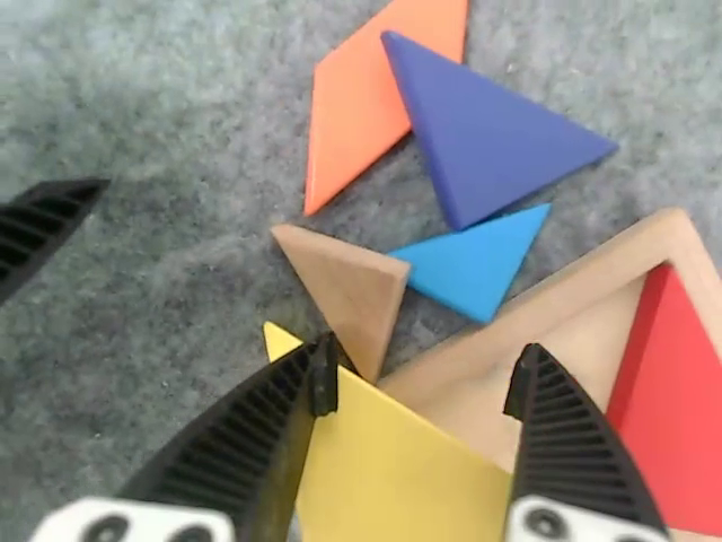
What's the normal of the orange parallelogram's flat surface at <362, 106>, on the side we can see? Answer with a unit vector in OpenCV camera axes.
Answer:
(0.07, 0.07, -1.00)
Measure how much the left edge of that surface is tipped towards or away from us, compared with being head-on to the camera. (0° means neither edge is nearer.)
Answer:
4° towards us
